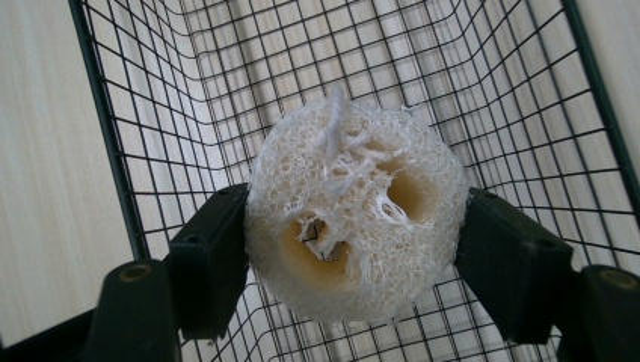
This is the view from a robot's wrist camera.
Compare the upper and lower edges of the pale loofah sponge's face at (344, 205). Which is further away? the lower edge
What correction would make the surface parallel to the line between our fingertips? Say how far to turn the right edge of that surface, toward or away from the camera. 0°
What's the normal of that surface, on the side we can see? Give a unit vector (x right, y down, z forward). (0.01, 0.15, -0.99)
